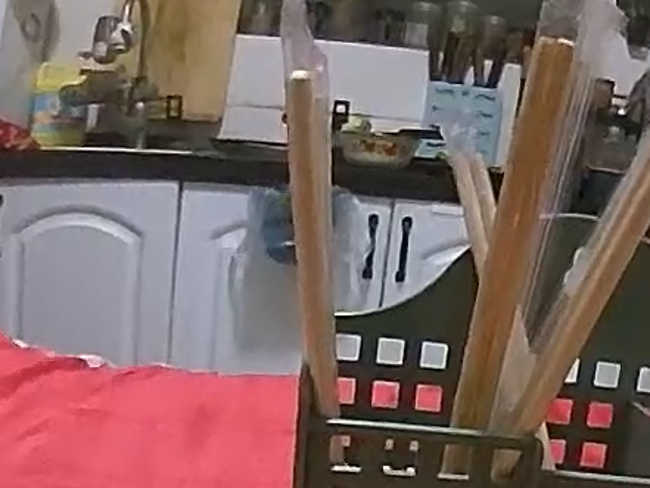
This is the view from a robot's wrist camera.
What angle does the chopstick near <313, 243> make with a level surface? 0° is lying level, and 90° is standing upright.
79°.

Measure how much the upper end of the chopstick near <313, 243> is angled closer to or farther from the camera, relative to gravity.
7° closer.

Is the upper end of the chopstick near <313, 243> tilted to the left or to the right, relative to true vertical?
Left.

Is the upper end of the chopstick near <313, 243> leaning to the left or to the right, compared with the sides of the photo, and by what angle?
3° left.

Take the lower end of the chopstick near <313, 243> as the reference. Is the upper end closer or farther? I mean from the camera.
Closer.

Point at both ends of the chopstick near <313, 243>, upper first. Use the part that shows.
<305, 70> and <325, 417>

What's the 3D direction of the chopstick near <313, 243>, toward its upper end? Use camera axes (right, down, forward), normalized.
x=-0.06, y=-0.97, z=-0.22

